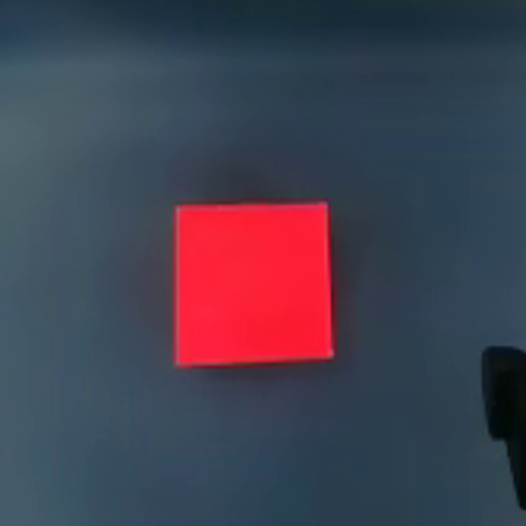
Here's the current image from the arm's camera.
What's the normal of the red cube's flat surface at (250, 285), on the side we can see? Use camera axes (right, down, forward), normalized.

[0.02, -0.04, -1.00]

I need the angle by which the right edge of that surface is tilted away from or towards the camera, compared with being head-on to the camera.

0 degrees

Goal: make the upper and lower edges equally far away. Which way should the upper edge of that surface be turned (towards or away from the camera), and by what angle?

Turn it 1 degree towards the camera

